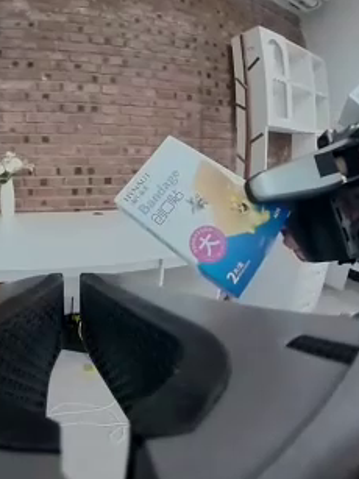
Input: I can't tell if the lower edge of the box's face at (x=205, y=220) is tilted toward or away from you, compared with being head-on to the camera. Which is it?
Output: toward me
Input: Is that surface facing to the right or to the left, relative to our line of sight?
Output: to the right
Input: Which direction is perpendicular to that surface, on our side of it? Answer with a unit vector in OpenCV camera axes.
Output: (0.10, -0.09, -0.99)
